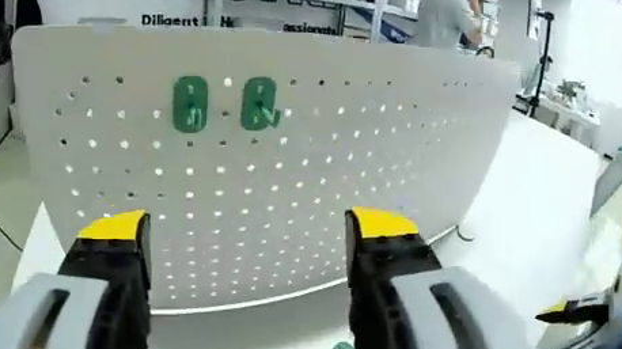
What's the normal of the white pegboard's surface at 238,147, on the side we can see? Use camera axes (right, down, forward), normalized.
(0.44, 0.57, -0.70)
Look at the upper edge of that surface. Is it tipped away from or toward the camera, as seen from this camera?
toward
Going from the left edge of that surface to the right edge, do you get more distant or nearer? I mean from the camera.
more distant
